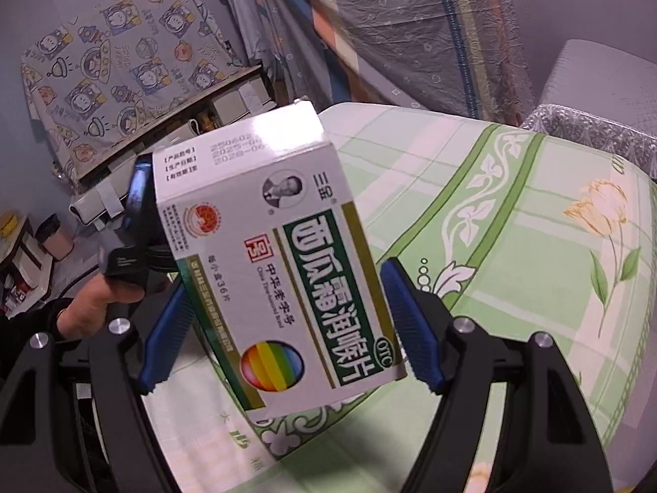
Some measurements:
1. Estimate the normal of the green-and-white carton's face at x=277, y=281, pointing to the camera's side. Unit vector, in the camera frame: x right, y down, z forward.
(0.16, 0.11, -0.98)
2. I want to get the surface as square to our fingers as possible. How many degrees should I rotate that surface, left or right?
Turn it 2 deg left.
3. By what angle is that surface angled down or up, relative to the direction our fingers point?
19 deg up.
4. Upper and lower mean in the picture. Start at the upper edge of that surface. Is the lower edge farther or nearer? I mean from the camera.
Farther.
